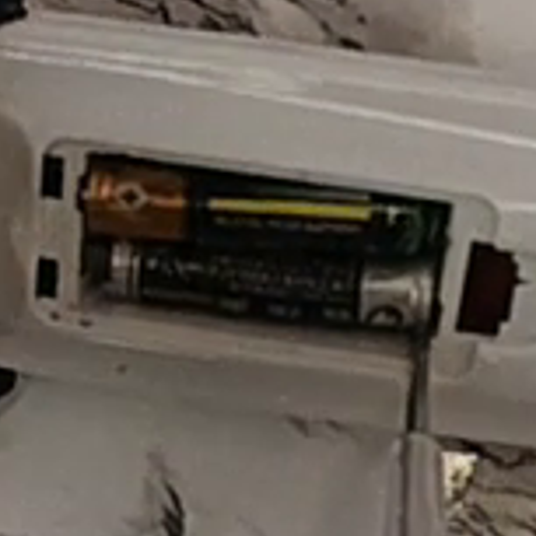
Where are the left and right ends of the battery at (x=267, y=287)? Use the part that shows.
(x=99, y=266) and (x=435, y=306)

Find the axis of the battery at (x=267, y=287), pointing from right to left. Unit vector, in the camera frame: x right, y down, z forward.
[-0.99, -0.11, 0.07]

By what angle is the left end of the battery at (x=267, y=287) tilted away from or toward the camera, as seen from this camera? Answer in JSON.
{"direction": "away", "degrees": 4}

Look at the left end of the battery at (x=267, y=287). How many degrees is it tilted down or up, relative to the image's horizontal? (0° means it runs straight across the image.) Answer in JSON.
{"direction": "up", "degrees": 7}

